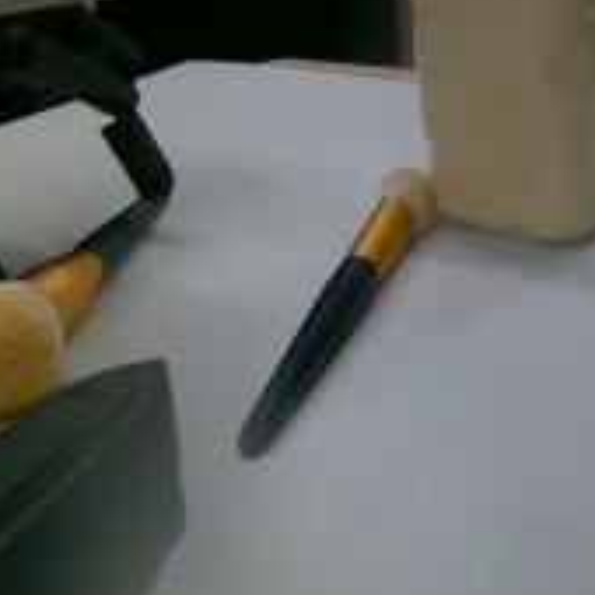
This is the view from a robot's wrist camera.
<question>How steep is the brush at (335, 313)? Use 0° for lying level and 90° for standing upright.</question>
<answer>5°</answer>
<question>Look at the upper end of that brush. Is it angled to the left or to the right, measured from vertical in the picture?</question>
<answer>right</answer>
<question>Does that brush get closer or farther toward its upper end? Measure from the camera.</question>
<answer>farther</answer>
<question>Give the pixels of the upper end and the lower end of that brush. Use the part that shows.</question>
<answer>(426, 176) and (242, 454)</answer>
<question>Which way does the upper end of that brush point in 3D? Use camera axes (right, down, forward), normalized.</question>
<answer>x=0.43, y=-0.59, z=0.69</answer>
